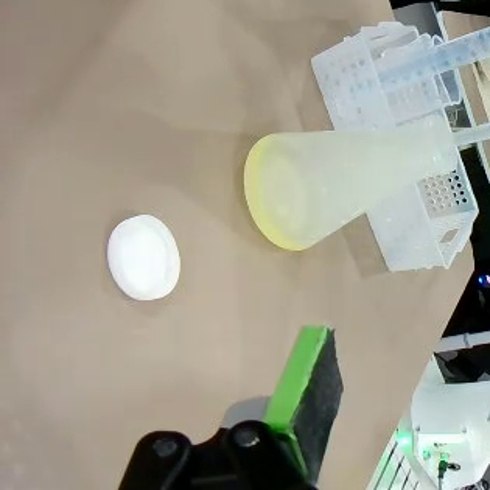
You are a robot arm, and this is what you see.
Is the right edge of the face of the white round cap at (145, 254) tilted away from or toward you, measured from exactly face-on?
Away.
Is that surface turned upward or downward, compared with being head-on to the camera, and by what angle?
13 degrees up.
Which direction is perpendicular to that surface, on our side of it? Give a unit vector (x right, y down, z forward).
(0.74, -0.19, -0.65)
